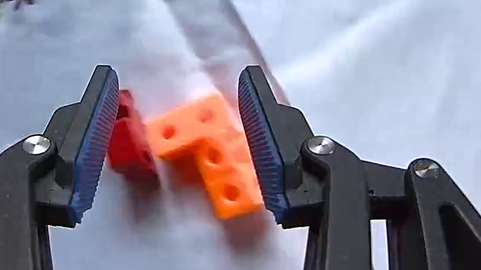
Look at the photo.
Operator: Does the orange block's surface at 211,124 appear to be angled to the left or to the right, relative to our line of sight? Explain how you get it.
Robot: Normal (right, down, forward): (-0.13, -0.20, -0.97)
Result: To the left
